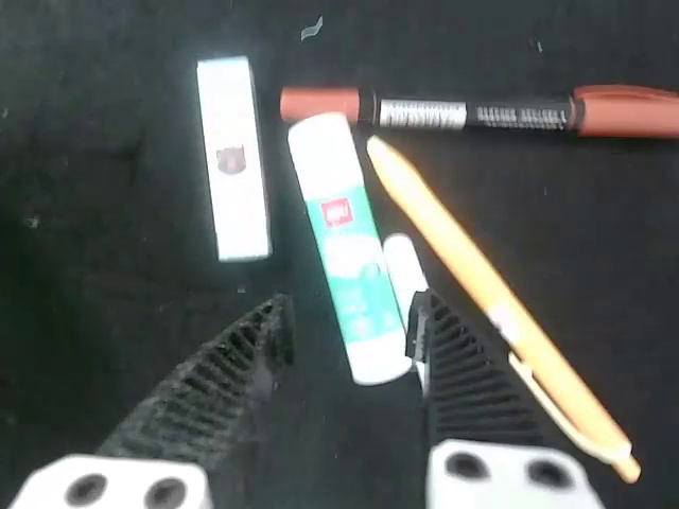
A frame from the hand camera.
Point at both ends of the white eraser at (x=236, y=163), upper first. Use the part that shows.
(x=223, y=57) and (x=247, y=259)
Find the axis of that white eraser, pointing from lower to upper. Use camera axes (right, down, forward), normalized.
(-0.12, -0.99, 0.00)
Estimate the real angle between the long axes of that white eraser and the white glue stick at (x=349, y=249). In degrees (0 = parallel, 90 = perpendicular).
8 degrees
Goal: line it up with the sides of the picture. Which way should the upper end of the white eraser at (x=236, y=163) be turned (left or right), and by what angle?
Turn it right by 7 degrees
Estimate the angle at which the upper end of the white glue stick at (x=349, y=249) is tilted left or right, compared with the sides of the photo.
Left by 15 degrees
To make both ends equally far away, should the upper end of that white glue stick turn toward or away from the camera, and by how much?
0 degrees
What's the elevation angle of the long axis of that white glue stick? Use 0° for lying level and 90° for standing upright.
3 degrees
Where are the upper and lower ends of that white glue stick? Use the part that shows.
(x=313, y=116) and (x=384, y=382)
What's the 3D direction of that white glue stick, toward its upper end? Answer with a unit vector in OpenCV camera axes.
(-0.26, -0.97, -0.01)
